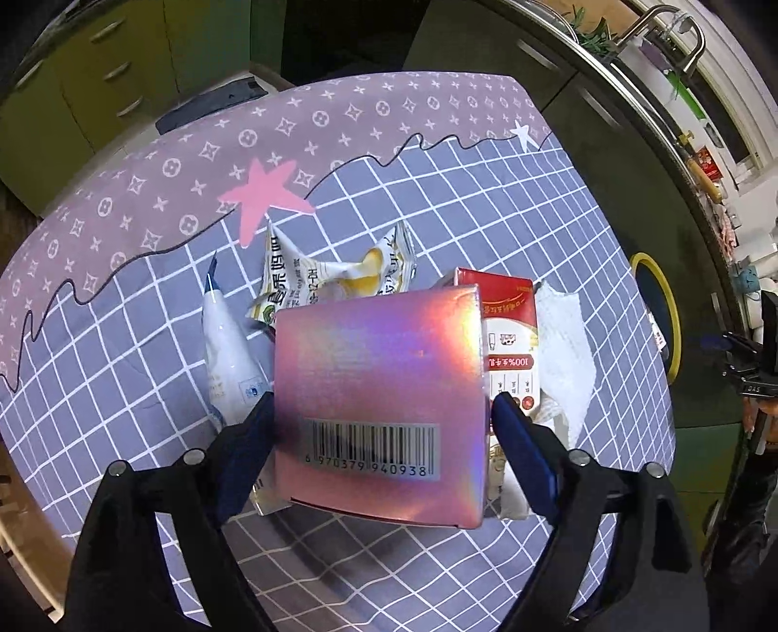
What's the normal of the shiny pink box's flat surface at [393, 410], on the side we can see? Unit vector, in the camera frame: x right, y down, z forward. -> x=-0.35, y=-0.21, z=-0.91
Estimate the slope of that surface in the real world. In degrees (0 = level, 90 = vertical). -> 36 degrees
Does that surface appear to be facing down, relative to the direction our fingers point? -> no
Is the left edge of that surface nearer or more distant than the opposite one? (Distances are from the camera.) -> more distant
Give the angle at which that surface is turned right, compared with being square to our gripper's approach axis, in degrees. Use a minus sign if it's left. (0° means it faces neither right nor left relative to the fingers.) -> -24
